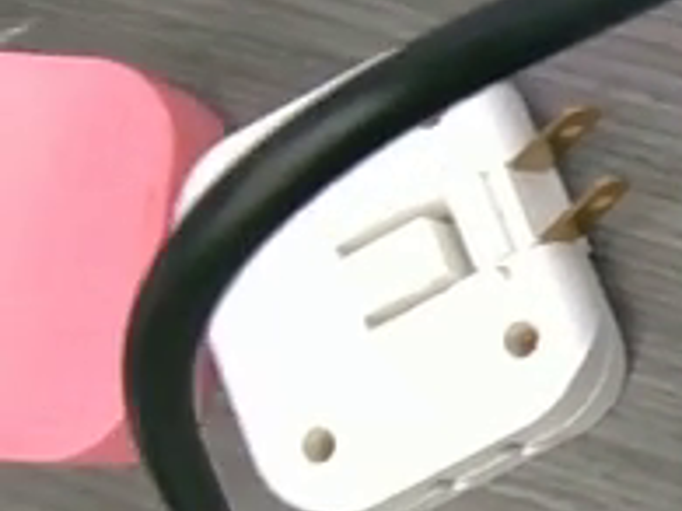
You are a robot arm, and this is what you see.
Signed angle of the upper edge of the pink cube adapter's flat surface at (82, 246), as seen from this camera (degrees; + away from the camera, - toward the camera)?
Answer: 14
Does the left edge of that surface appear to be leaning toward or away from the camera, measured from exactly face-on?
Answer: Away
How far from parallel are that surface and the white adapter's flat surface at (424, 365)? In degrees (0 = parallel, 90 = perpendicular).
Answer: 6°
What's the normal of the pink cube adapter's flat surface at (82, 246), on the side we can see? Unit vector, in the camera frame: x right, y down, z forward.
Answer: x=-0.50, y=-0.20, z=-0.85
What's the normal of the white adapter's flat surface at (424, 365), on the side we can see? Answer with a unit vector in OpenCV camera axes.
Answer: x=-0.58, y=-0.21, z=-0.79
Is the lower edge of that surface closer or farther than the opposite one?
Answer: Closer
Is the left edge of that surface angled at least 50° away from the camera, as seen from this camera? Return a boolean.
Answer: False
